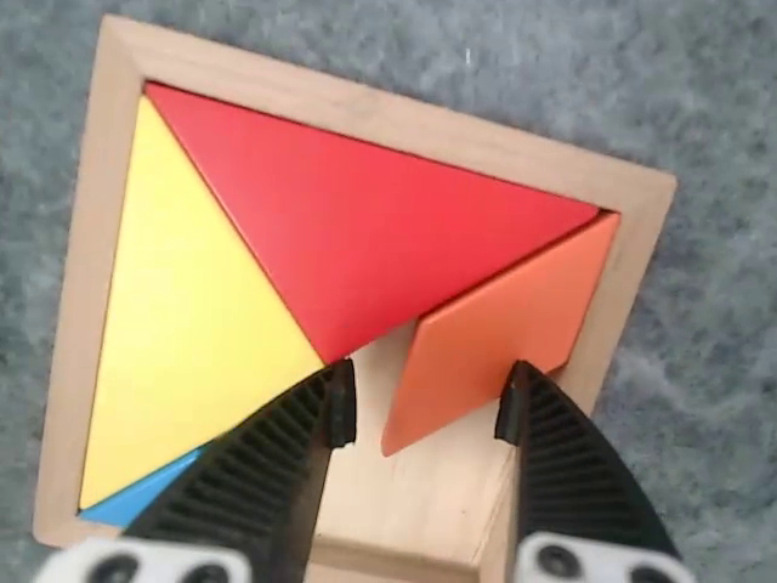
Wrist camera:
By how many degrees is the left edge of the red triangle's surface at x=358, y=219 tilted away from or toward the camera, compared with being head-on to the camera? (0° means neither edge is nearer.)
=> 3° away
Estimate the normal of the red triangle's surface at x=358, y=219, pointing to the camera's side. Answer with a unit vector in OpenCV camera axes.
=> [0.00, 0.22, -0.98]
